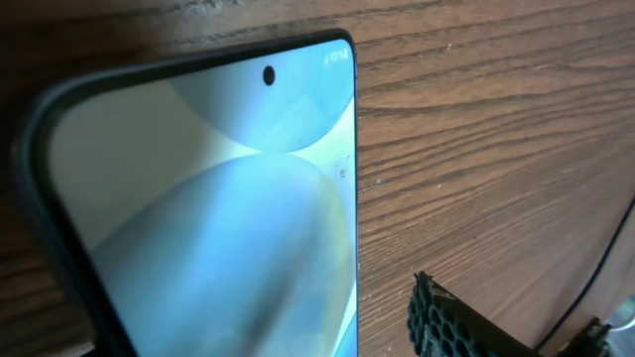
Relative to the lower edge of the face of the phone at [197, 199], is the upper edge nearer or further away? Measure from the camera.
nearer
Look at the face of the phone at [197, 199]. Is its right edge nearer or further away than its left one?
further away
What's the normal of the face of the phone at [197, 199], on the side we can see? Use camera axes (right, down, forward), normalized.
x=0.61, y=0.26, z=-0.75
